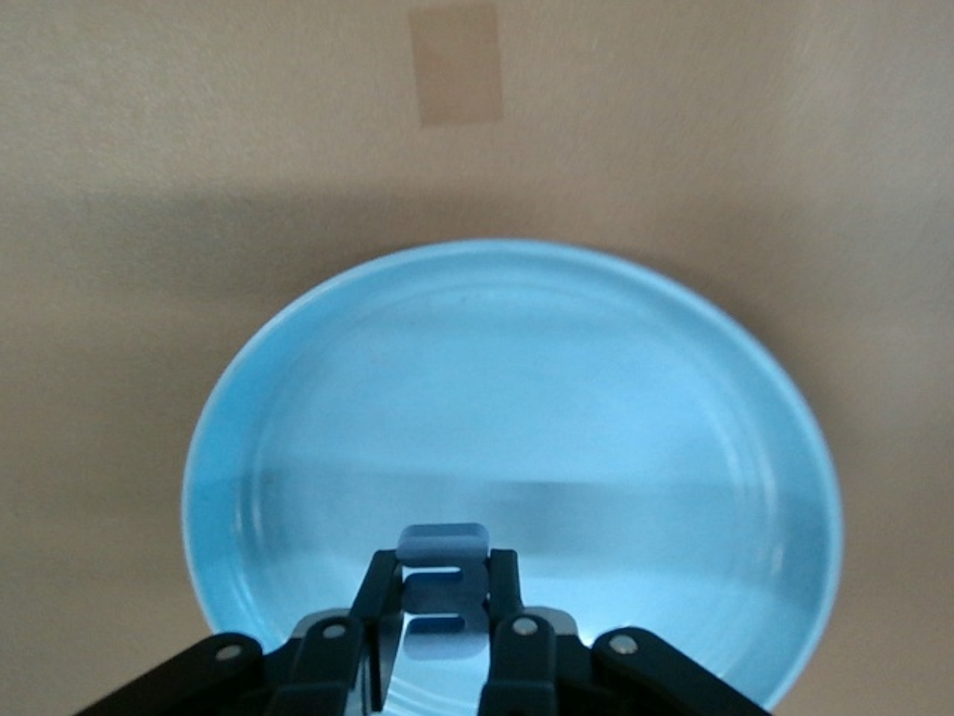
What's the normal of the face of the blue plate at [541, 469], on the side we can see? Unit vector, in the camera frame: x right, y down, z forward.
[-0.10, 0.28, -0.95]
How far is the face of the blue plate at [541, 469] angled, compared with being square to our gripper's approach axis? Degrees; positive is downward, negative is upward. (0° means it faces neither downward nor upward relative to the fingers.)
12
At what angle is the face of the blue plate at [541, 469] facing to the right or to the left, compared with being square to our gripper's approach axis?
to the left by 6 degrees
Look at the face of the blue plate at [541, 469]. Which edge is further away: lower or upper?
the lower edge
